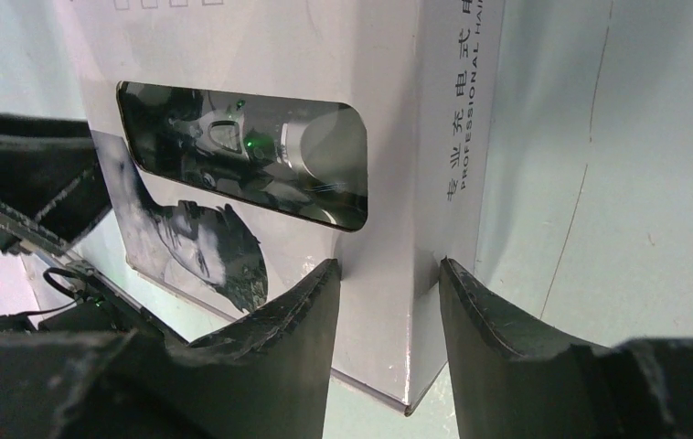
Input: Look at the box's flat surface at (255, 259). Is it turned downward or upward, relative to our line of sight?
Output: Downward
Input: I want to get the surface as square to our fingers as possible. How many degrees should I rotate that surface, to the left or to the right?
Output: Turn it 36 degrees to the right
